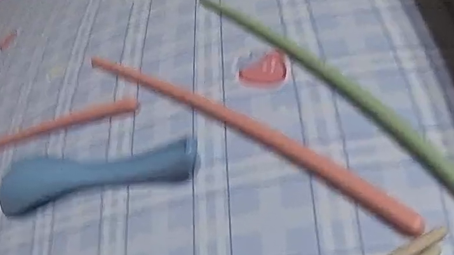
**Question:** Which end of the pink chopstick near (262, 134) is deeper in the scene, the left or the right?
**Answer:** the left end

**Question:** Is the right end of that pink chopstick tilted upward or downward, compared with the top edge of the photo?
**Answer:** downward

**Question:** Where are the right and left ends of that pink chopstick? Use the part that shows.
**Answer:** (422, 232) and (92, 59)

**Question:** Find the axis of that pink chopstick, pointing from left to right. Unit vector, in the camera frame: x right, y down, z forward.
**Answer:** (0.70, 0.38, -0.61)

